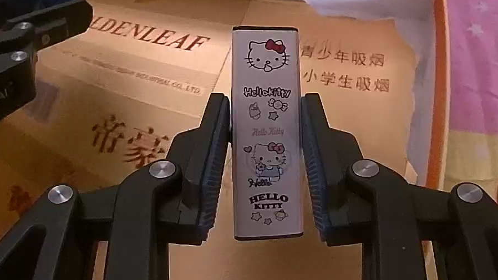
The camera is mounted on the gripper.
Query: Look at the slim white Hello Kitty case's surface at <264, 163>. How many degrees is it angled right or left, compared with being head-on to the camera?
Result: 4° right
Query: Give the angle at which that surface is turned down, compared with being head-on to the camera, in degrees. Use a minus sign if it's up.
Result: -1
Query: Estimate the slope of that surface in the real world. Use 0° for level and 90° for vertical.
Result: 16°
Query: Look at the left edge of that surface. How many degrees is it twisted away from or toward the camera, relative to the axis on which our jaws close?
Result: 5° toward the camera
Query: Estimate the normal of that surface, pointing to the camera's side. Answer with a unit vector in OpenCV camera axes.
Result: x=0.03, y=-0.08, z=-1.00
